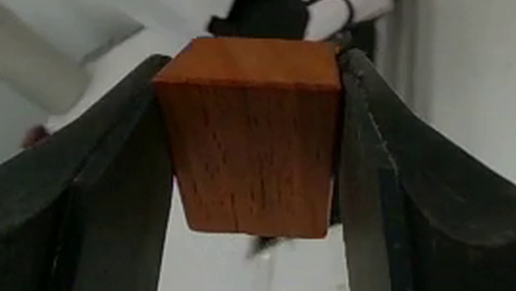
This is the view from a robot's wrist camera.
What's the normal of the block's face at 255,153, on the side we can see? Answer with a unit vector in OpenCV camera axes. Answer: (-0.08, 0.73, -0.68)
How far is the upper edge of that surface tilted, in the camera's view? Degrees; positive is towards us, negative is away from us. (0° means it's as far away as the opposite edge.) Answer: 47
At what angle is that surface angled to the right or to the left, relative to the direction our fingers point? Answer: left by 3°
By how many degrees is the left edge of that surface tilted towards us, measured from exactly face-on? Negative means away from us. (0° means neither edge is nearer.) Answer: -7
